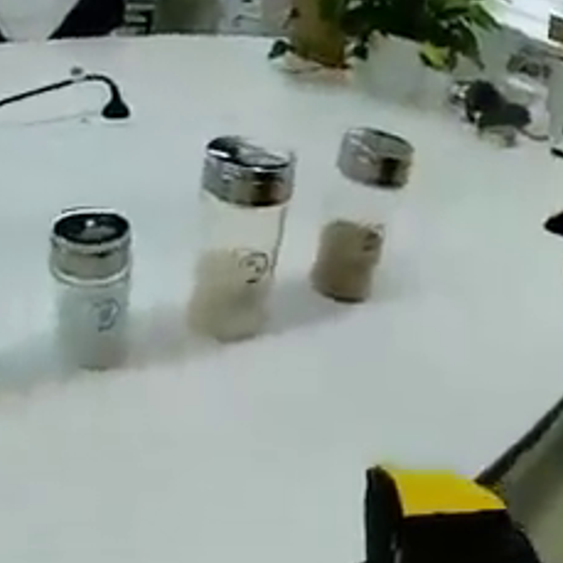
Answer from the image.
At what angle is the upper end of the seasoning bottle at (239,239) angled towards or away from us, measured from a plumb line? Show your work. Ends: upper (249,138); lower (227,341)
Axis, lower to upper (right, down, forward): x=0.14, y=-0.82, z=-0.55
Up: x=0.20, y=-0.80, z=-0.57
Result: away by 1°
